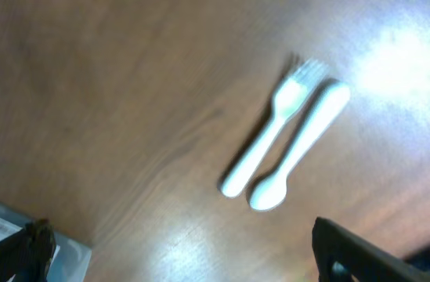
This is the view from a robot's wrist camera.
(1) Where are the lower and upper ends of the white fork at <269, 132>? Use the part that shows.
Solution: <226, 196> and <316, 60>
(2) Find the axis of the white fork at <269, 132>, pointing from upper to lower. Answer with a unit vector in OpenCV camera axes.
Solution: (-0.45, 0.81, 0.38)
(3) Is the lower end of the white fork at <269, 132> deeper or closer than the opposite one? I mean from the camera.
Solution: deeper
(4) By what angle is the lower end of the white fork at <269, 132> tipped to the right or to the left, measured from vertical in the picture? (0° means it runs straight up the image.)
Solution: left by 34 deg
